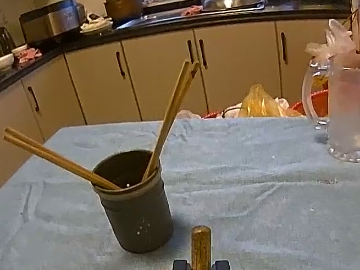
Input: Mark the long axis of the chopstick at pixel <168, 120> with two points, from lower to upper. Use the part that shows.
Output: <145, 181> and <193, 60>
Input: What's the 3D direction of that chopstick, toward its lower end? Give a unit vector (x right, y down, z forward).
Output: x=-0.36, y=0.90, z=0.26
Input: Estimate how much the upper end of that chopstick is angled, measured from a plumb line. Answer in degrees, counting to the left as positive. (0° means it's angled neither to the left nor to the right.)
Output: -33
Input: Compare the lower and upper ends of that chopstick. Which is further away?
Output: The lower end
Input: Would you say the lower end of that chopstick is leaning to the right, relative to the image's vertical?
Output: No
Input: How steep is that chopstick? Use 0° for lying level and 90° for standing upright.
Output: 56°
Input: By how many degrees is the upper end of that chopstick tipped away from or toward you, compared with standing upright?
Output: Away from me by 8°
